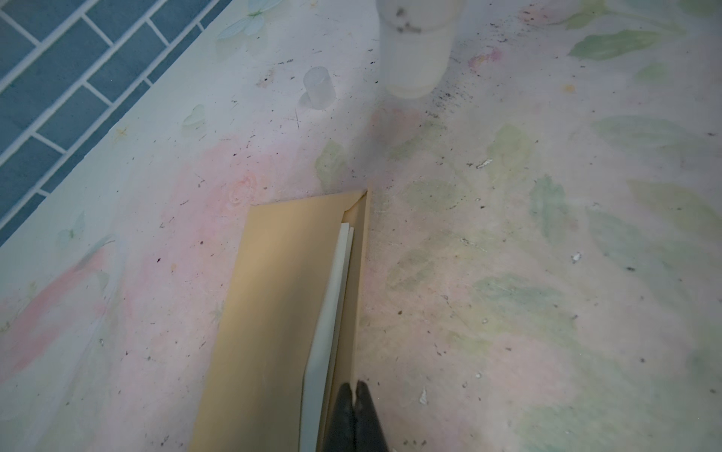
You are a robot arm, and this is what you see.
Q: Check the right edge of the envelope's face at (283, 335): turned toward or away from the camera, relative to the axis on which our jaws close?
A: toward
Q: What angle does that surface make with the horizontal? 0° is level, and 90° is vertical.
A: 4°
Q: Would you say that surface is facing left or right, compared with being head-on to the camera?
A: left
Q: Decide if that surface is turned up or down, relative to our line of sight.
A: up
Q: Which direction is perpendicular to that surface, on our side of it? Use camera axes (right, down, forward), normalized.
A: [-0.32, -0.45, -0.83]
